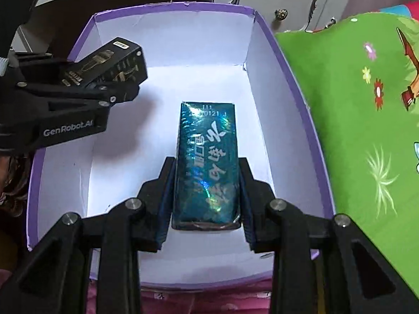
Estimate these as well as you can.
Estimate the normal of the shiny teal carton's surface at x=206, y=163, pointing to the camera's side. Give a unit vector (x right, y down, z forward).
(0.01, -0.34, -0.94)
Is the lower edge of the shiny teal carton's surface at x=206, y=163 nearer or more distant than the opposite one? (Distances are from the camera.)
nearer
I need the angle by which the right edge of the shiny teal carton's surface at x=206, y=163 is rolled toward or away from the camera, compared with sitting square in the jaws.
toward the camera by 1°
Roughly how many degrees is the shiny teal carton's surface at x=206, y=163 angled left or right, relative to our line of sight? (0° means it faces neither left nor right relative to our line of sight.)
0°
